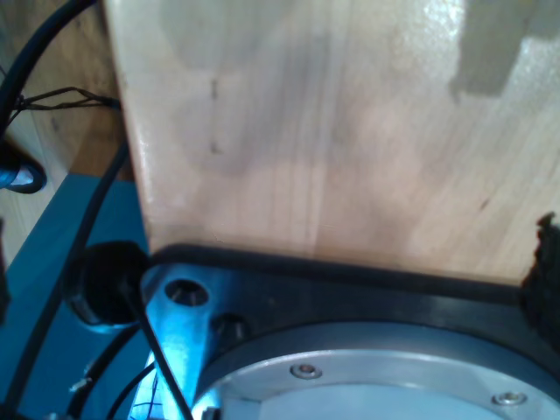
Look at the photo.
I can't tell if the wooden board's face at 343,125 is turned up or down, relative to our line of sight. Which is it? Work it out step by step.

Normal (right, down, forward): [-0.11, 0.68, -0.72]
Result: down

